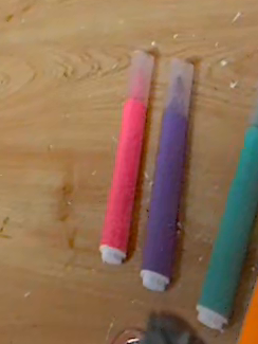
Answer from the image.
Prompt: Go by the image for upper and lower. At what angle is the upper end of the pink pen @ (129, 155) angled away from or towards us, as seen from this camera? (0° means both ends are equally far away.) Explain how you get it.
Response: Ends: upper (144, 50); lower (113, 265)
Axis, lower to upper (right, down, forward): (0.17, -0.89, 0.42)
Result: 26° away

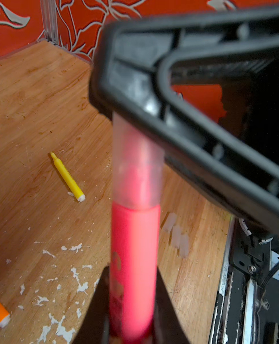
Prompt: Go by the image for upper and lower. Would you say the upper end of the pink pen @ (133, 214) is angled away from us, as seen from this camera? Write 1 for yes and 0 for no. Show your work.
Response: Ends: upper (134, 113); lower (133, 343)
Axis, lower to upper (right, down, forward): (0.01, -0.98, -0.18)
Result: 0

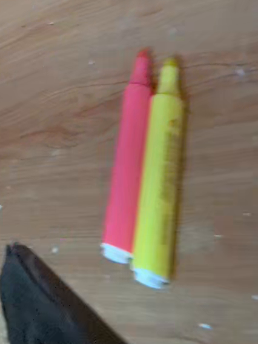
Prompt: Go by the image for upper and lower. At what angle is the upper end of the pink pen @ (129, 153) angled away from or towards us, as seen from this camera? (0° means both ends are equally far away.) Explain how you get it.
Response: Ends: upper (143, 50); lower (114, 262)
Axis, lower to upper (right, down, forward): (0.19, -0.95, 0.26)
Result: 17° away

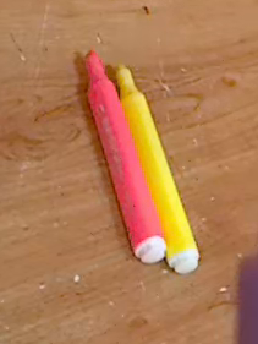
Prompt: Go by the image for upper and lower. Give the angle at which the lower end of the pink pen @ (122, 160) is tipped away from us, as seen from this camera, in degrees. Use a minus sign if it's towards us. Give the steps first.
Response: Ends: lower (154, 264); upper (89, 51)
Axis, upper to lower (right, down, forward): (0.25, 0.79, -0.57)
Result: -36

